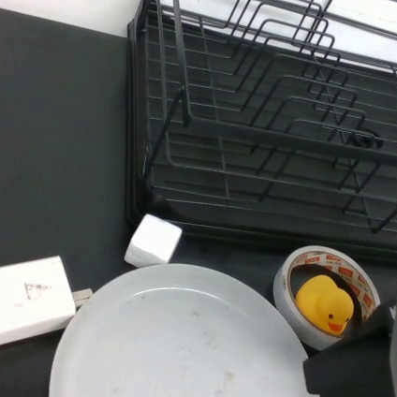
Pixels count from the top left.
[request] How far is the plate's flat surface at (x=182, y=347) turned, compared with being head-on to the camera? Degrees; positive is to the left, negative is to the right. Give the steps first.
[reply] Normal (right, down, forward): (0.30, -0.61, -0.73)
Result: -17
